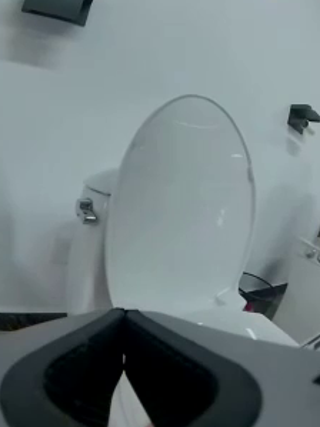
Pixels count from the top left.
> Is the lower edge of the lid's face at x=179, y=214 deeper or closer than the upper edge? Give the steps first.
Normal (right, down, forward): [0.51, 0.14, -0.85]
Result: deeper
